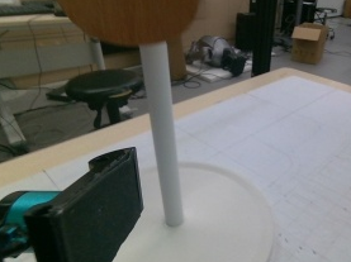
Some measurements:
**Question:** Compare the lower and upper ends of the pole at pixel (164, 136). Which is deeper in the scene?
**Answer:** The lower end.

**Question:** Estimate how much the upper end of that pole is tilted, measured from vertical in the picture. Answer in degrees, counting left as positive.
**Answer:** 7

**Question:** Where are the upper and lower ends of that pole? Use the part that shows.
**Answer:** (153, 42) and (175, 226)

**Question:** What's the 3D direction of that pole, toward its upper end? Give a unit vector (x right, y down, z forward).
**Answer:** [-0.08, -0.88, -0.47]

